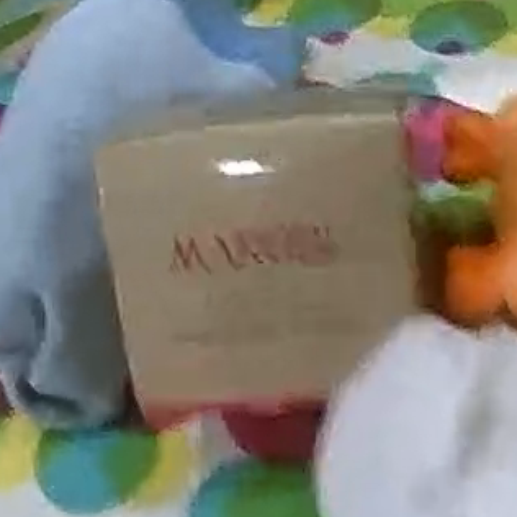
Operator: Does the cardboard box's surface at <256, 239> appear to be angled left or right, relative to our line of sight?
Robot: Left.
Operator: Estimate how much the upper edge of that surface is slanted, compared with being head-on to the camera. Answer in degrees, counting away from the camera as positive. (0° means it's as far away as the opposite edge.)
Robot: 2
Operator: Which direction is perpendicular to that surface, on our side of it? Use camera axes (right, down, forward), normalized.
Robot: x=-0.22, y=-0.02, z=-0.98
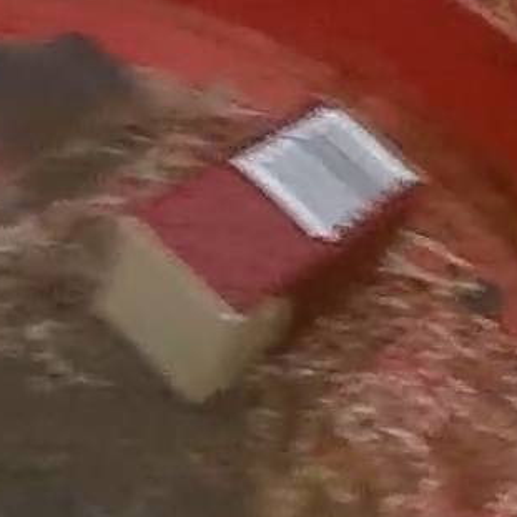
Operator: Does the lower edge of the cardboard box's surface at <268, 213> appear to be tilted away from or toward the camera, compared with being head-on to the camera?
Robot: Toward the camera.
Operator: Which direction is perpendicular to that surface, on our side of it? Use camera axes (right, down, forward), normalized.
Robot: x=0.33, y=-0.59, z=-0.74
